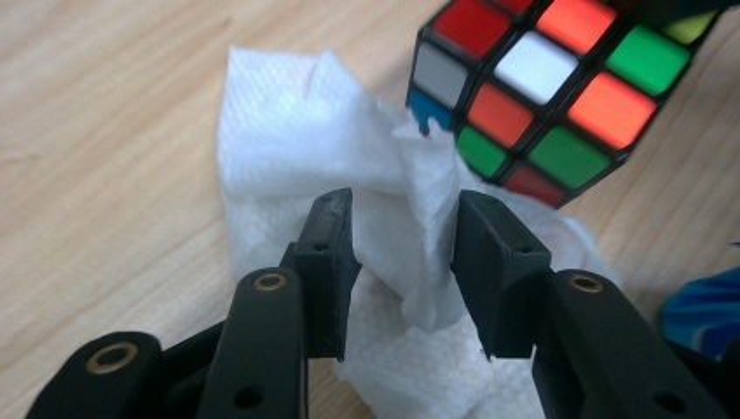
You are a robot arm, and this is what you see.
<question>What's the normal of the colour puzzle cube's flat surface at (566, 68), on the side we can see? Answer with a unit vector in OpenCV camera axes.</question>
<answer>[0.01, -0.30, -0.95]</answer>
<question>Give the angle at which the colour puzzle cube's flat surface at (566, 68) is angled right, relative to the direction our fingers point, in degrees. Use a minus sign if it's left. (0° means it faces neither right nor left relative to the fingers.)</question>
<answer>0</answer>
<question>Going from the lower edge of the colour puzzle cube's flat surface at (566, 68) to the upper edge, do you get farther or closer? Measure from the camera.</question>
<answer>farther</answer>
